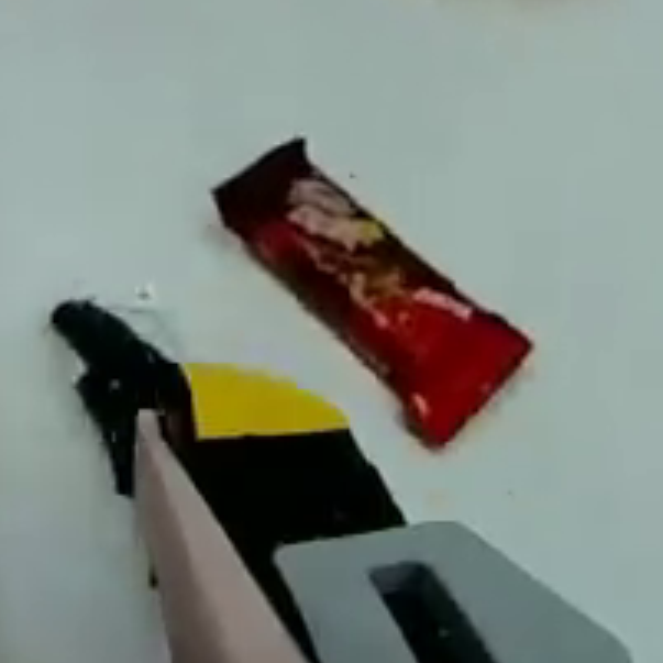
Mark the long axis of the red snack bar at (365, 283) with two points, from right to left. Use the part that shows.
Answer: (489, 400) and (236, 166)
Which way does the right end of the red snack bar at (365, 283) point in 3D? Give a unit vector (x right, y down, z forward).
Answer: x=0.69, y=0.68, z=-0.24
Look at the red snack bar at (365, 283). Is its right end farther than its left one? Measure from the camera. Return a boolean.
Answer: False
